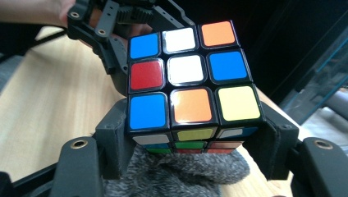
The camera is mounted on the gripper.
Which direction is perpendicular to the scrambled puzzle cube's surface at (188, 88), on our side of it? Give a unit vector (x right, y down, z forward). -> (-0.11, -0.42, -0.90)
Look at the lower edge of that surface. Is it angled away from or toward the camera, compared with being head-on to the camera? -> toward
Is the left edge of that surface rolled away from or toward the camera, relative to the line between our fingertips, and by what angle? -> 7° away
